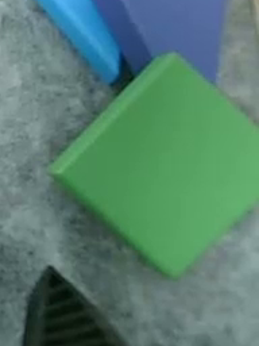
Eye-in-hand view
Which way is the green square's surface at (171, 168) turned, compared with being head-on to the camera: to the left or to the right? To the right
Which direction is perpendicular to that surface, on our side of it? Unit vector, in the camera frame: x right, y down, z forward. (0.26, -0.05, -0.97)
